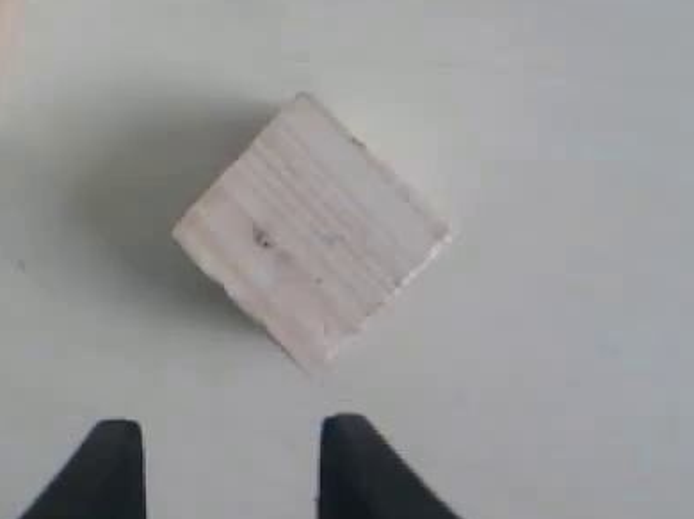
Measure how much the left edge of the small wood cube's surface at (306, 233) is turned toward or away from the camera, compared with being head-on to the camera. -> away by 9 degrees
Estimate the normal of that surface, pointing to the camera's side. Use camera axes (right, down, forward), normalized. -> (-0.11, 0.05, -0.99)
